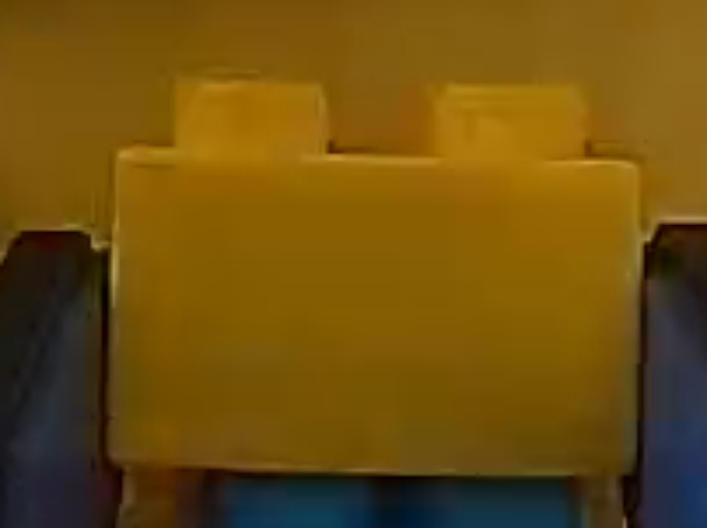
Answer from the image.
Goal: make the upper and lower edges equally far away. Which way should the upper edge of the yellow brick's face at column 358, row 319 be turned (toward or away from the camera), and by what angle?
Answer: Turn it away from the camera by 16 deg.
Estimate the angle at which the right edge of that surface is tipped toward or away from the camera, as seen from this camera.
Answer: Toward by 2 deg.
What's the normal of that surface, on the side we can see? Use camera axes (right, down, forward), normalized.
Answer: x=-0.04, y=0.26, z=-0.97
